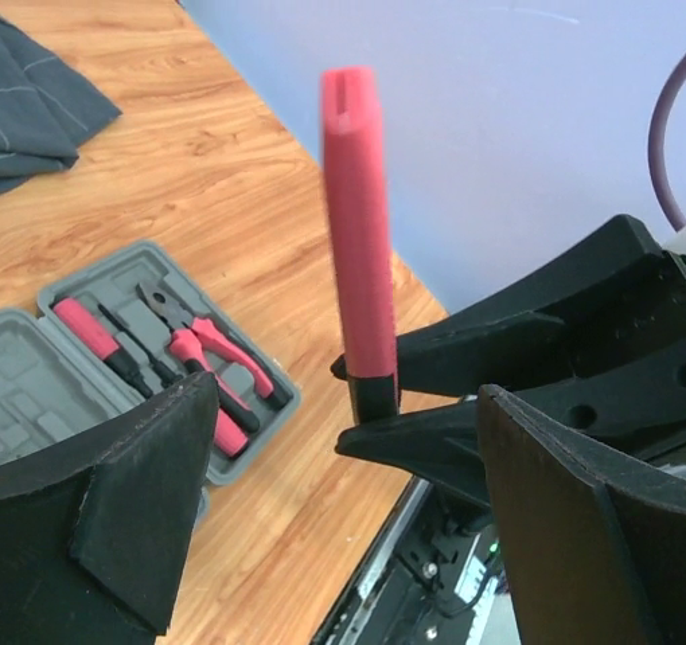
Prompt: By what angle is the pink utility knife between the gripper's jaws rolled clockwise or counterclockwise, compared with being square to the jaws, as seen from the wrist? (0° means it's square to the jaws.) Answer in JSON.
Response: {"direction": "CCW", "degrees": 5}

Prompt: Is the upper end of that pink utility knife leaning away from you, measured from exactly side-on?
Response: No.

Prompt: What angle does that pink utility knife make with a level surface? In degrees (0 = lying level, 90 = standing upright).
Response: 51°.

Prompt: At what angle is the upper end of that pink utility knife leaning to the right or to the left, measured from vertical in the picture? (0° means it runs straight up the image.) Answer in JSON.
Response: {"direction": "left", "degrees": 4}

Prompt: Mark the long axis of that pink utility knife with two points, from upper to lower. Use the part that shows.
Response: (349, 67) and (374, 421)

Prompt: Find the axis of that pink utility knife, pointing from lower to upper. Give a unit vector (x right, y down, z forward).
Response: [-0.08, -0.62, -0.78]

